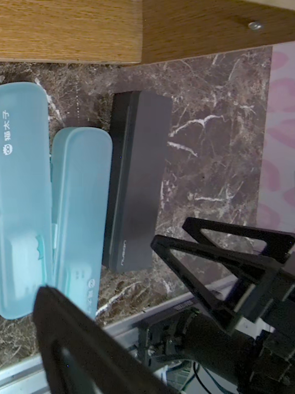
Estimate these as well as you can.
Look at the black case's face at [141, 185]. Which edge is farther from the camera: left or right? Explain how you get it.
Normal (right, down, forward): (0.89, 0.17, -0.42)
Result: the right edge
